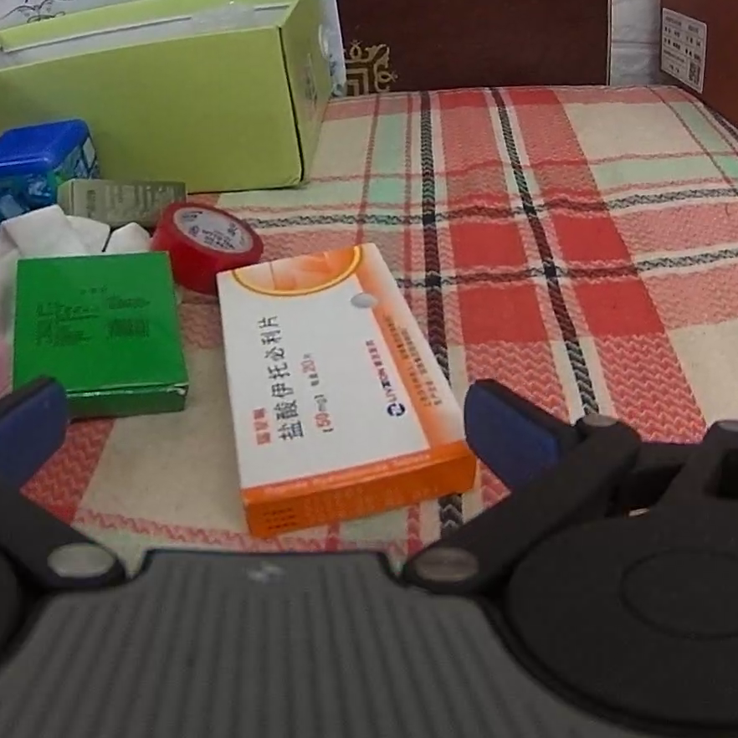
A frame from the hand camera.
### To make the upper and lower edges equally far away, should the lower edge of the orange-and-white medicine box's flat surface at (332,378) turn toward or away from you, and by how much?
Turn it 45 deg away from me.

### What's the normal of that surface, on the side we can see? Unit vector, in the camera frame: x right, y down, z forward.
(-0.05, -0.72, -0.69)

